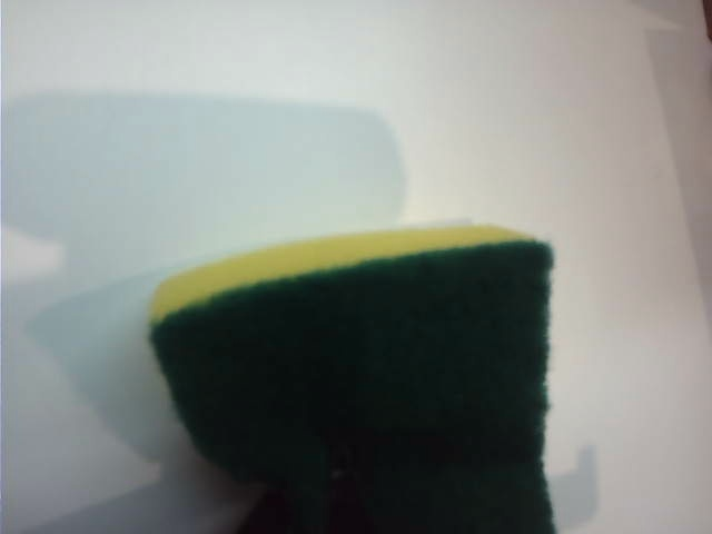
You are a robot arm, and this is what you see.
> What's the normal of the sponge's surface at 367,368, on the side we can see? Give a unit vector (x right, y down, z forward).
(0.21, 0.17, -0.96)
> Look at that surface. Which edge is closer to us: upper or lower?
Upper.
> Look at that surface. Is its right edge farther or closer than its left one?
Farther.
